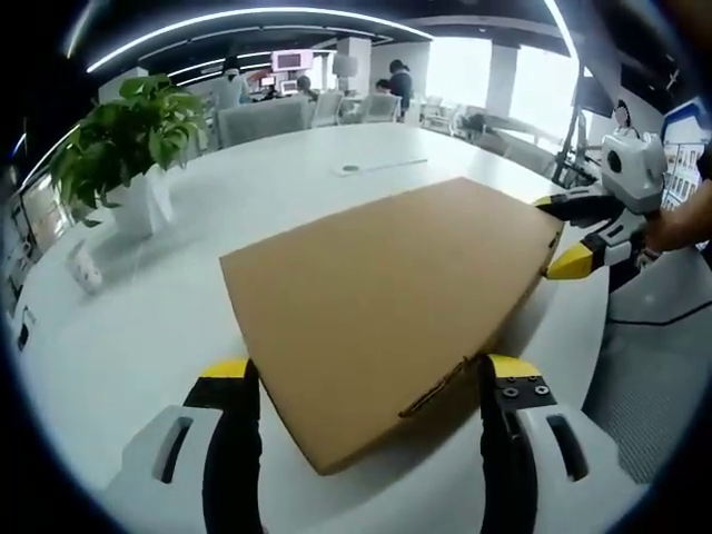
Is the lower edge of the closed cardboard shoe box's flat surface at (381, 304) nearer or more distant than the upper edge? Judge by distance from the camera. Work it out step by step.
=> Normal (right, down, forward): x=-0.02, y=-0.75, z=-0.66
Result: nearer
